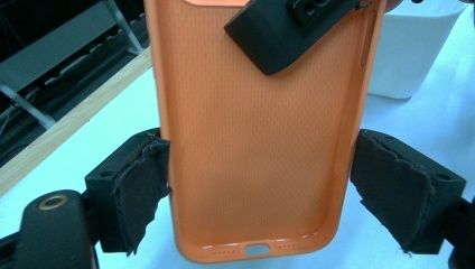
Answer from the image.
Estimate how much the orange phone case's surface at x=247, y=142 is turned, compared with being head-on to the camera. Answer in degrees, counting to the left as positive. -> -6
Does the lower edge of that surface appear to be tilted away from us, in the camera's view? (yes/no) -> Yes.
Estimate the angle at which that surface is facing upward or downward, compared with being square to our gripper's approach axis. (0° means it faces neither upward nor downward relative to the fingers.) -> Down by 3 deg.
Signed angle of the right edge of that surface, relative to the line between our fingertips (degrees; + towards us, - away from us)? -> -3
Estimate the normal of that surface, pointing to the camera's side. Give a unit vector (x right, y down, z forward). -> x=0.06, y=0.35, z=-0.94
